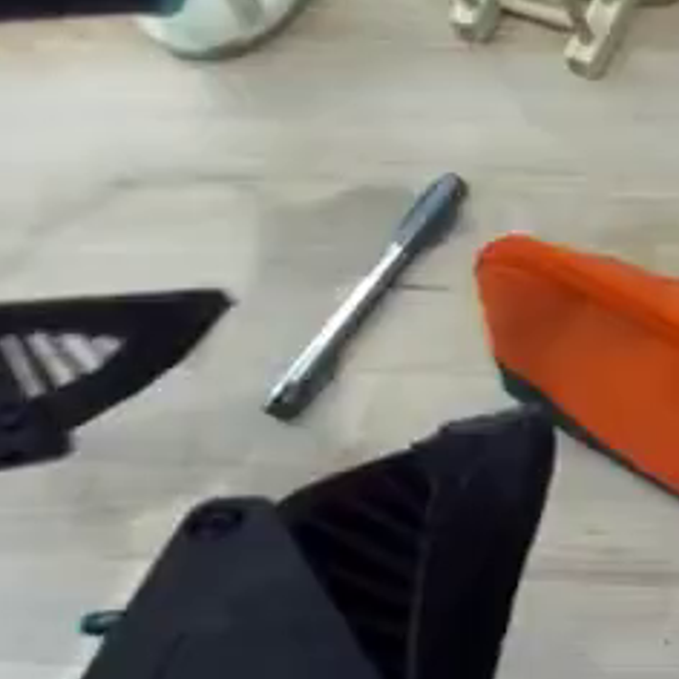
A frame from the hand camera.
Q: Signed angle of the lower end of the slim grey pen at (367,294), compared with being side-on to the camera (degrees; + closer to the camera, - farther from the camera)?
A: 4
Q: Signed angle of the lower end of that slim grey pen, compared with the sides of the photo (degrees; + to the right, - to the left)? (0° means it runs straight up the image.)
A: -38
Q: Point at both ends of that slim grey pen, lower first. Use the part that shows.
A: (272,414) and (458,179)
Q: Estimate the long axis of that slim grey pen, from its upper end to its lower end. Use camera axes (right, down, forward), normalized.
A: [-0.59, 0.81, -0.02]
